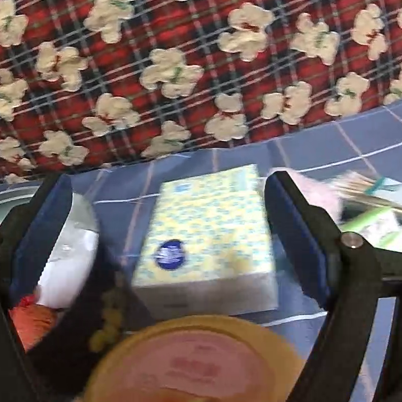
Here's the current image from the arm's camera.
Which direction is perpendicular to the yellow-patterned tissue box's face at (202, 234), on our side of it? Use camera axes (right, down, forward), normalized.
x=-0.25, y=-0.76, z=-0.60
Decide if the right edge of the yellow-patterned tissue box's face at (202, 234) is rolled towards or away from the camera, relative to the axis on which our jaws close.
towards
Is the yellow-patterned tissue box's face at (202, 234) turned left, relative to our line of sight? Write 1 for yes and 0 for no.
1
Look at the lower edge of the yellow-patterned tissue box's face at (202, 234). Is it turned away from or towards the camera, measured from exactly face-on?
towards
